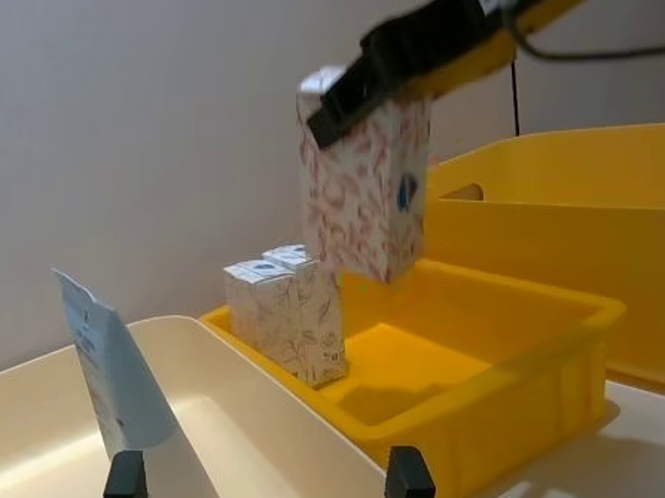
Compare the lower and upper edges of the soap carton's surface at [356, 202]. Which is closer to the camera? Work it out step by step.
Normal (right, down, forward): [-0.68, 0.36, -0.65]
Result: Upper.
